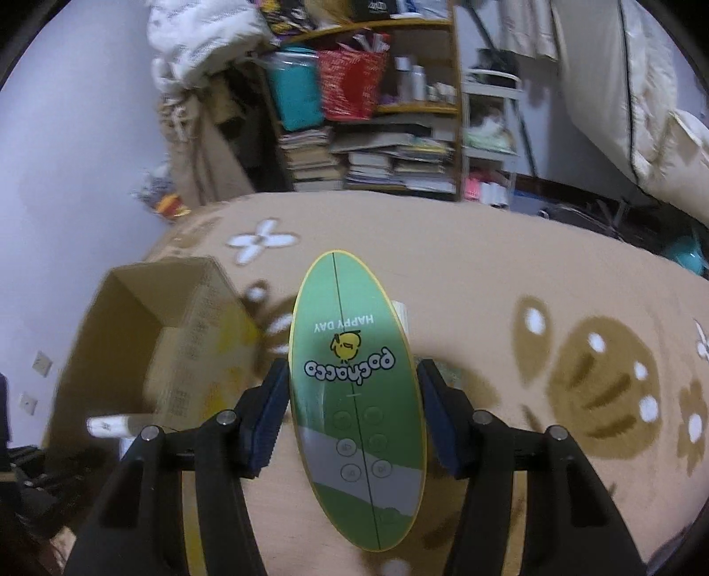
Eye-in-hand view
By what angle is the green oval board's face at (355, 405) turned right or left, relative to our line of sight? left by 3 degrees
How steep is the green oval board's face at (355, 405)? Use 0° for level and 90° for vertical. 16 degrees
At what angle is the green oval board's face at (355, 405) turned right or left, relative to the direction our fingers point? left by 5 degrees
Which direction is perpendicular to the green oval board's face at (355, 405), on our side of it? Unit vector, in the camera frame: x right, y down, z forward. [-0.06, -0.41, -0.91]
